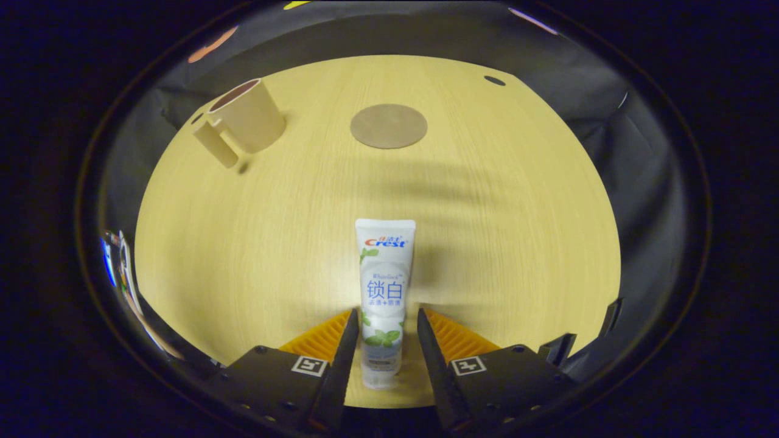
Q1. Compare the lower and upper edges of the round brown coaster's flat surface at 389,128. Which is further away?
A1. Upper

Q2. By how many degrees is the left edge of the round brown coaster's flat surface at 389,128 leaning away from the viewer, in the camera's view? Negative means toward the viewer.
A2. 2

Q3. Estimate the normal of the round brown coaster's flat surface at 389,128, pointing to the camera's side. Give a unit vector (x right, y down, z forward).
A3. (-0.02, -0.30, -0.95)

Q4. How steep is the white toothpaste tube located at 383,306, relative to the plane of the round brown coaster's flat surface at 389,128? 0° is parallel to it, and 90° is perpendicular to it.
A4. 1°

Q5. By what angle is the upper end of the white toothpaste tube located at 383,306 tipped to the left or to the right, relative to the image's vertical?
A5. 3° right

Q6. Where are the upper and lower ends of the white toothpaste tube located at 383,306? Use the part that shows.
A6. 387,218 and 379,389

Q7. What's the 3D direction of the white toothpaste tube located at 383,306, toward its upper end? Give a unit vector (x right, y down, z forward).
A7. (0.04, -0.96, 0.29)

